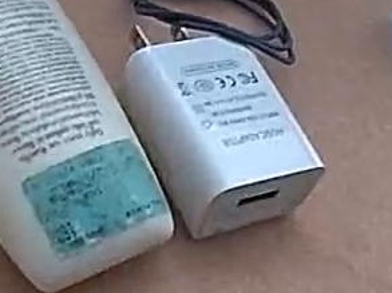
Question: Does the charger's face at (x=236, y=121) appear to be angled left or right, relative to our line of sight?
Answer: Right.

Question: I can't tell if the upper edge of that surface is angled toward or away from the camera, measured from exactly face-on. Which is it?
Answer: Away from the camera.

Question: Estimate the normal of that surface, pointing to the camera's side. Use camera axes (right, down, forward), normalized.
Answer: x=0.30, y=-0.59, z=-0.75

